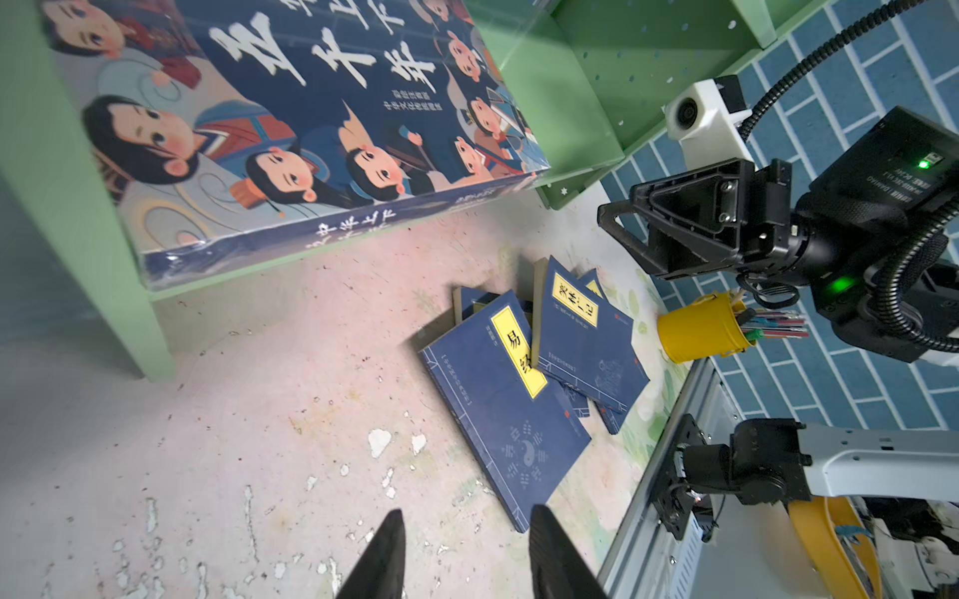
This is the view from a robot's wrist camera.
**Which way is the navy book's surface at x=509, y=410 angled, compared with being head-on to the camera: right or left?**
right

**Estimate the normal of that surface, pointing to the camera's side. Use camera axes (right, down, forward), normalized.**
[0.57, -0.29, -0.77]

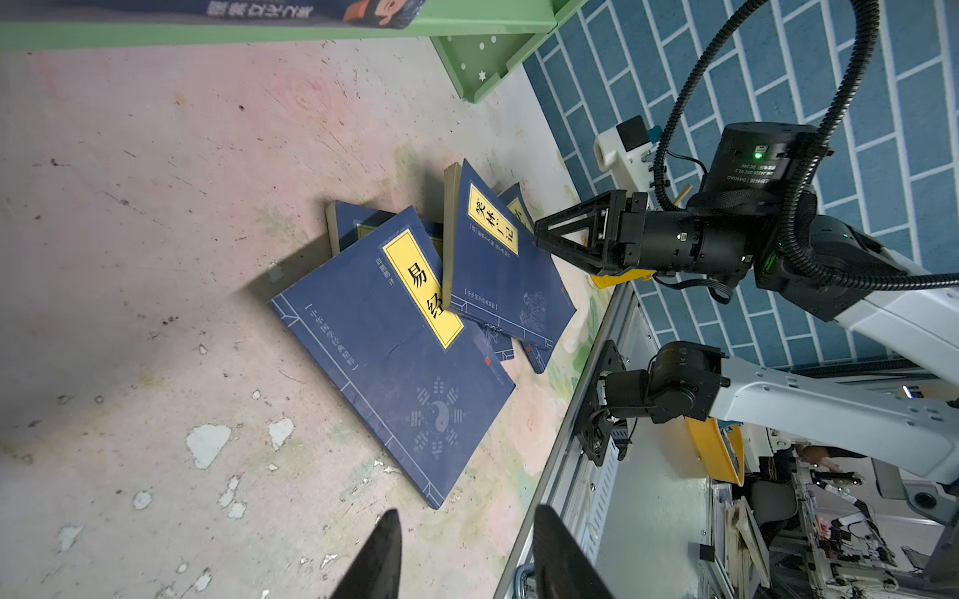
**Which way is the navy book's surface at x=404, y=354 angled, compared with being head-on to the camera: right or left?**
right

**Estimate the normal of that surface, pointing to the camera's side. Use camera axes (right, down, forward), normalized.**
[0.71, -0.16, -0.68]

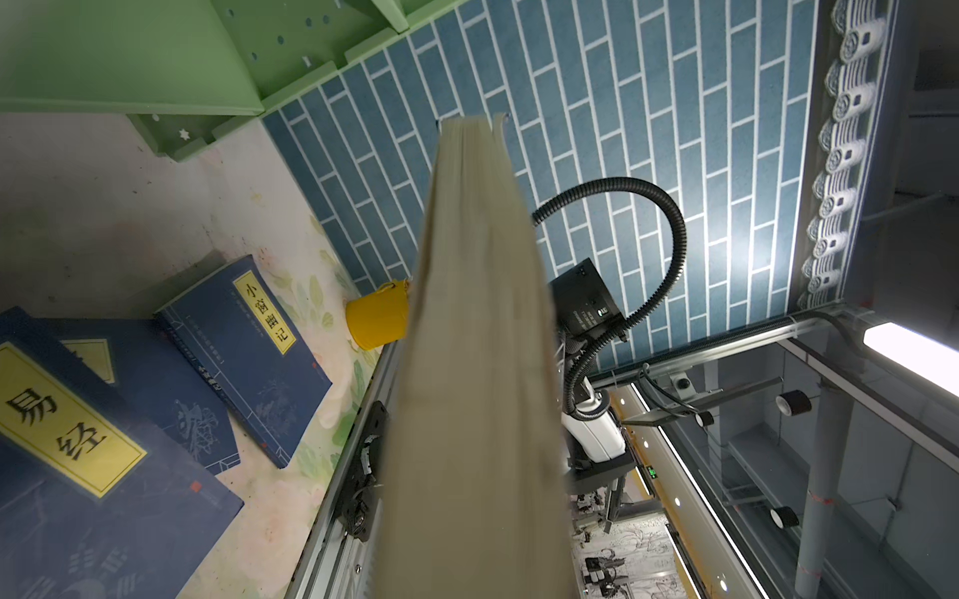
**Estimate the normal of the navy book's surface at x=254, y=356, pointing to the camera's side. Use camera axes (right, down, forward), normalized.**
[0.95, -0.27, -0.13]

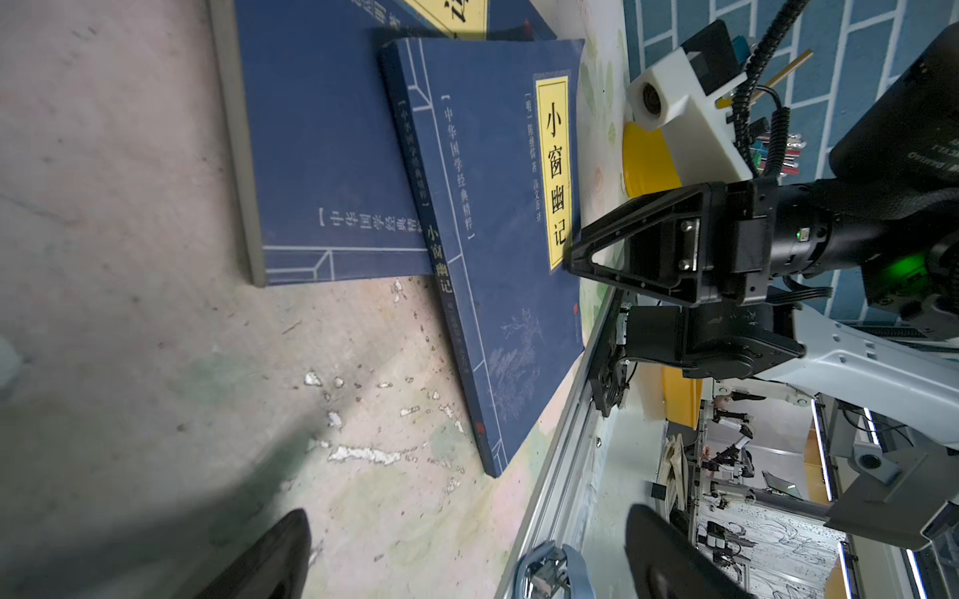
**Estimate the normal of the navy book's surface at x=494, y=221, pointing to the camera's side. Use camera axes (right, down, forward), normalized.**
[0.81, 0.07, -0.58]

